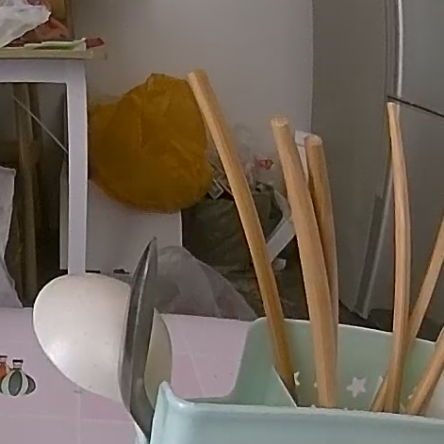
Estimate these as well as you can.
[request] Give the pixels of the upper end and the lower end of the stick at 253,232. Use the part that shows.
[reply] 194,70 and 289,400
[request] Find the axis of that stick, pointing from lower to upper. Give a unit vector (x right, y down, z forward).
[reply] (-0.26, -0.95, -0.16)
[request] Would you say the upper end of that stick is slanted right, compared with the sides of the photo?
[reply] No.
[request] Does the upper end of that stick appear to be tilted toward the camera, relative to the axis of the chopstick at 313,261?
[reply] No.
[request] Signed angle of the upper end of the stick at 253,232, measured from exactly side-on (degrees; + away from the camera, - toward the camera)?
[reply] -12
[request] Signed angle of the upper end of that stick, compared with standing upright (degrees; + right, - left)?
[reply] -24
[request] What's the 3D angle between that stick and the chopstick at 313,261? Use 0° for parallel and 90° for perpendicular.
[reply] 22 deg.
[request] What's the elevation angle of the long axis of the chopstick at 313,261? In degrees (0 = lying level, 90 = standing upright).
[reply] 63 deg.
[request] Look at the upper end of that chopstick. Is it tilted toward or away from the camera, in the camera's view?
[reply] Toward.
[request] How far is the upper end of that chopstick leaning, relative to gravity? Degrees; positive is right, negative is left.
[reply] -18
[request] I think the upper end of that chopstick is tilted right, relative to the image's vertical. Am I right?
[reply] No.
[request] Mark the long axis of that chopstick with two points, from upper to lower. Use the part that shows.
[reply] 279,117 and 328,407
